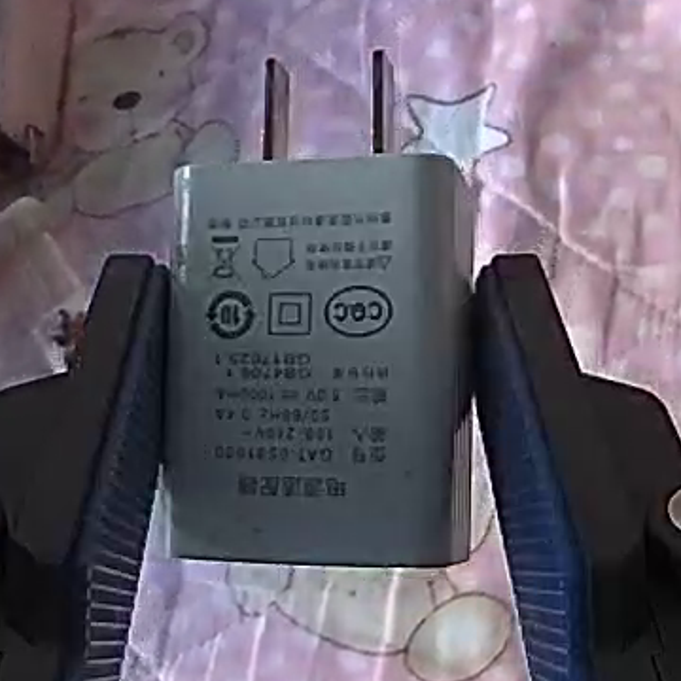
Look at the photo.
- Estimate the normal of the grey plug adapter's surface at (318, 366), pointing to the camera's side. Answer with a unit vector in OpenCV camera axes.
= [-0.23, -0.09, -0.97]
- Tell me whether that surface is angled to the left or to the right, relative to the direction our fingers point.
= left
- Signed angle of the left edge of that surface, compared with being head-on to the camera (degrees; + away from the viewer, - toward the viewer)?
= 15
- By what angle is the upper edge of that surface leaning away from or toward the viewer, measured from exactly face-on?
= away by 4 degrees
